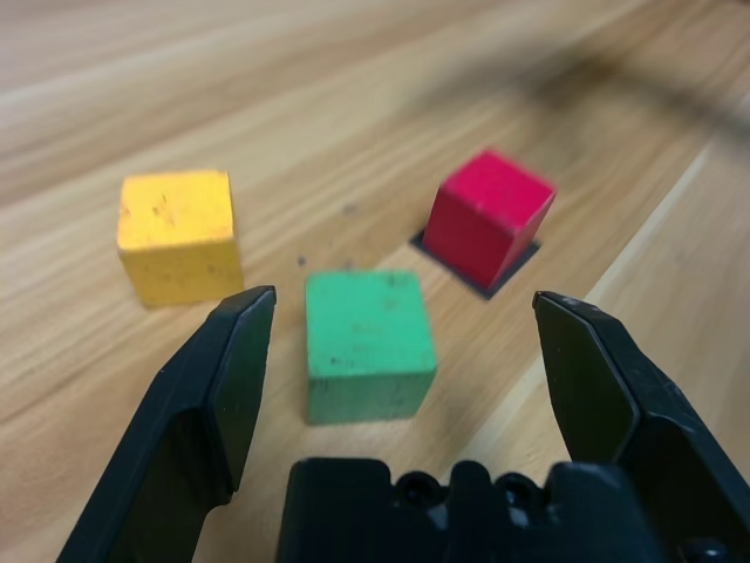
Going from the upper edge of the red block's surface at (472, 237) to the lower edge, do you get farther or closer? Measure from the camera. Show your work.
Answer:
Normal (right, down, forward): x=-0.64, y=0.51, z=-0.58
Result: Farther
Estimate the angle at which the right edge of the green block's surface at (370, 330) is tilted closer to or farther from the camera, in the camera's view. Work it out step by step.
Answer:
Normal (right, down, forward): x=0.12, y=-0.63, z=-0.77
Result: Farther from the camera by 8 degrees
